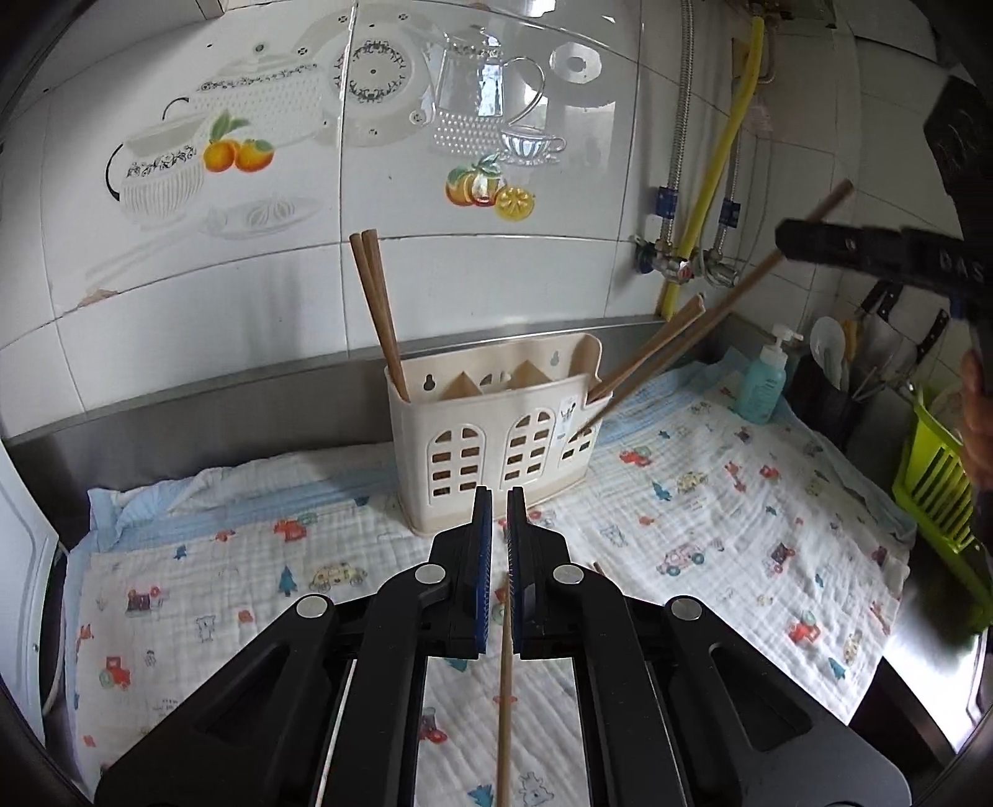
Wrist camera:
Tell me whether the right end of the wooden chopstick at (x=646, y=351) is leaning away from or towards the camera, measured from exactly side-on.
towards
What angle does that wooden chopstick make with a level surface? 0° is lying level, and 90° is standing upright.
60 degrees
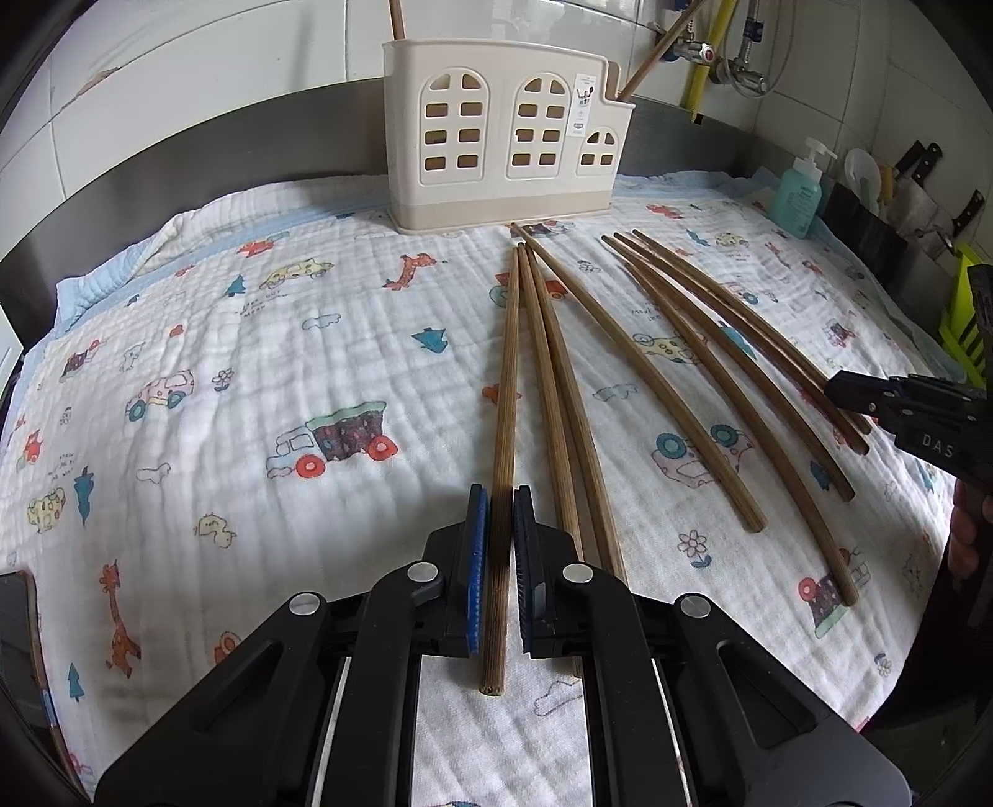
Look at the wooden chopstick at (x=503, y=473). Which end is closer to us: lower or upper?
lower
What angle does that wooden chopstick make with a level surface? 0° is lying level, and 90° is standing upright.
1 degree
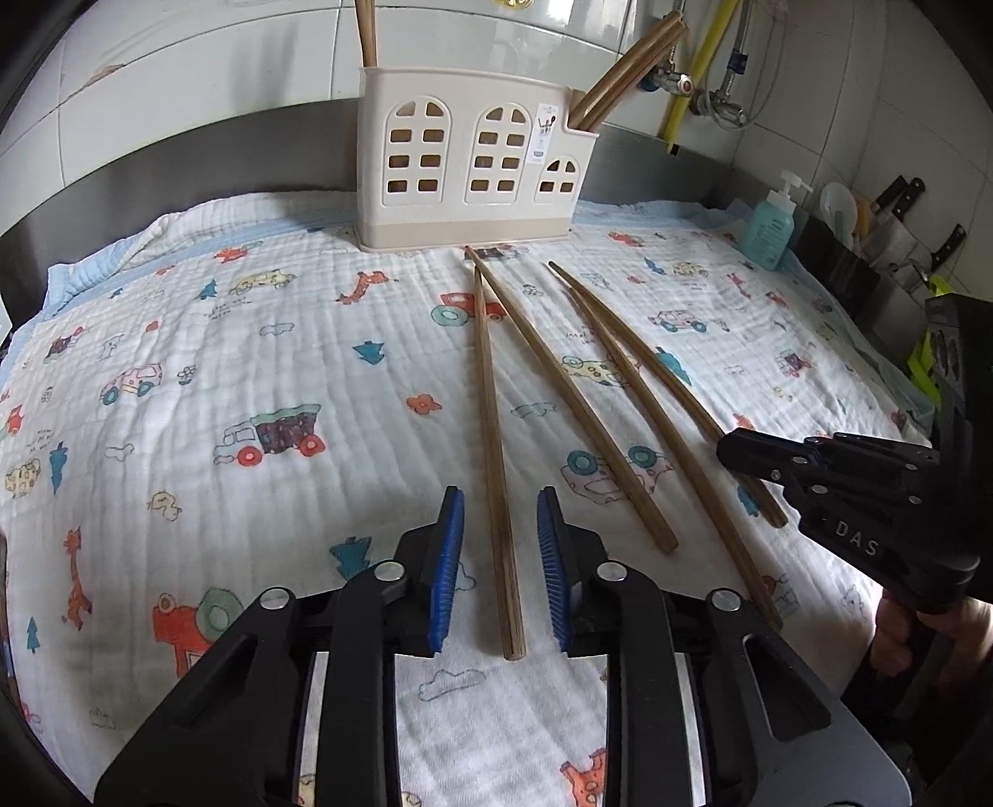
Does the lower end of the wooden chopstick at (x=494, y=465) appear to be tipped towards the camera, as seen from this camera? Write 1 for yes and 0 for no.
1
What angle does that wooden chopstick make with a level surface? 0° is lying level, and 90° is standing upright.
1 degree
